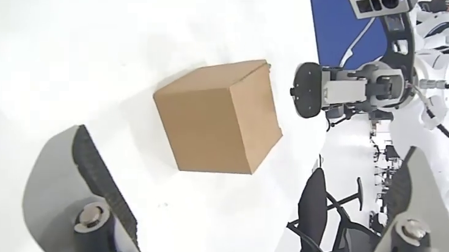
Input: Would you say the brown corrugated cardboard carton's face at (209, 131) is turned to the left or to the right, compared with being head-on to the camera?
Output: To the left.
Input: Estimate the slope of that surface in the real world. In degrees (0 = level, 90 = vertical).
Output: 87 degrees.
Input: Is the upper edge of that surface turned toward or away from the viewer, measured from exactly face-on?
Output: Toward the viewer.
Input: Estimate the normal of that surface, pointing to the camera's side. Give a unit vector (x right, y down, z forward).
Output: x=-0.45, y=0.40, z=-0.80
